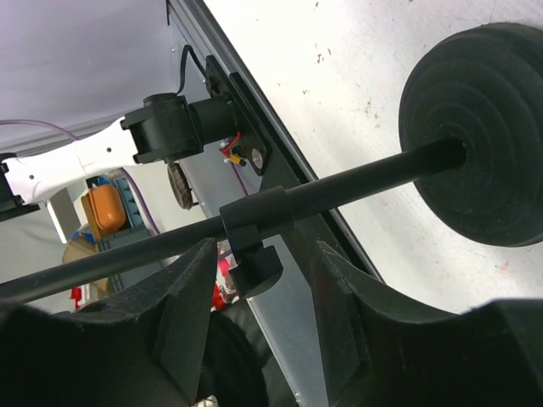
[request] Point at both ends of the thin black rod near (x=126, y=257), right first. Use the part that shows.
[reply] (x=222, y=225) and (x=1, y=299)
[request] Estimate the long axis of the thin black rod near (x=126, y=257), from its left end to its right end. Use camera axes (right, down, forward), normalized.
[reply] (0.94, -0.32, 0.09)
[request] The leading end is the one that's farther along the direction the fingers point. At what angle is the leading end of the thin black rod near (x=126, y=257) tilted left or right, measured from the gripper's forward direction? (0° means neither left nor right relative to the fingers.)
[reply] Right by 72 degrees
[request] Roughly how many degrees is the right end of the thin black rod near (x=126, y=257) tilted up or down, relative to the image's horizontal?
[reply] Up by 19 degrees
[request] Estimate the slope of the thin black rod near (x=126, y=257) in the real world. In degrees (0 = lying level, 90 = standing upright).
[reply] 73 degrees
